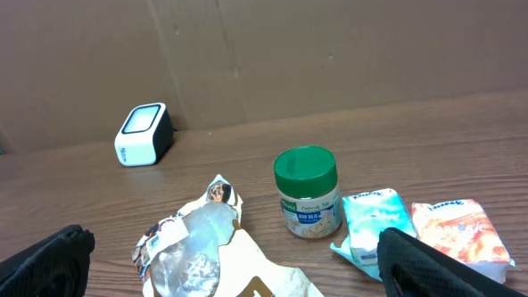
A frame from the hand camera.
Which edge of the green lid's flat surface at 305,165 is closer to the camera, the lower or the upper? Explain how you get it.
Normal (right, down, forward): x=-0.20, y=-0.84, z=-0.50
Result: lower
